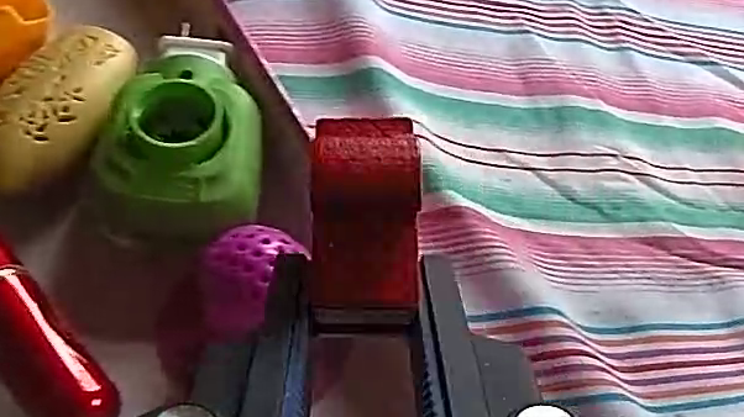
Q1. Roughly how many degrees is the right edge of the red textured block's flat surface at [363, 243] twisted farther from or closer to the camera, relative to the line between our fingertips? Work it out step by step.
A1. Normal (right, down, forward): (0.02, -0.11, -0.99)
Line between the fingertips: (1.00, 0.00, 0.03)
Result: closer to the camera by 1 degree

